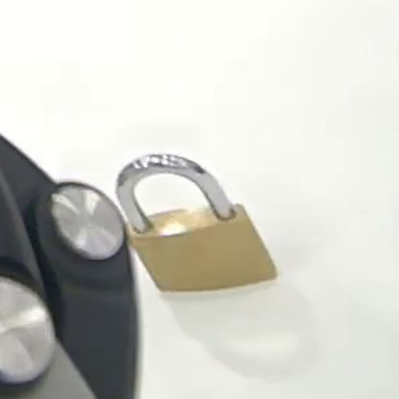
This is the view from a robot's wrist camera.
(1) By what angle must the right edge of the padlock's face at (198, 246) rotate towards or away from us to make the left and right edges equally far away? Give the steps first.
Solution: Normal (right, down, forward): (0.02, 0.64, -0.76)
Result: 0 degrees
